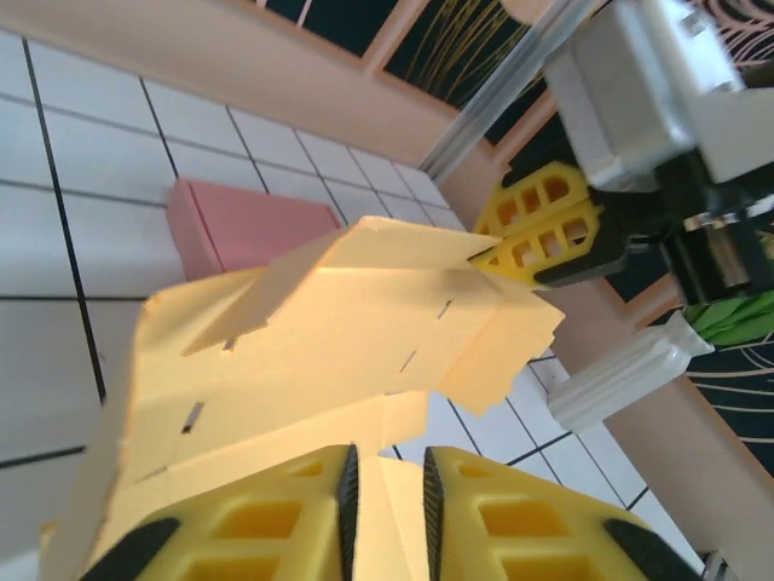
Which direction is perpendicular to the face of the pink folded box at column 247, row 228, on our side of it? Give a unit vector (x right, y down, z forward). x=0.58, y=-0.62, z=-0.53
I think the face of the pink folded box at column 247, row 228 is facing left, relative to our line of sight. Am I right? nope
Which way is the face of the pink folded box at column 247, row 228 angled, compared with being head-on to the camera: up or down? up
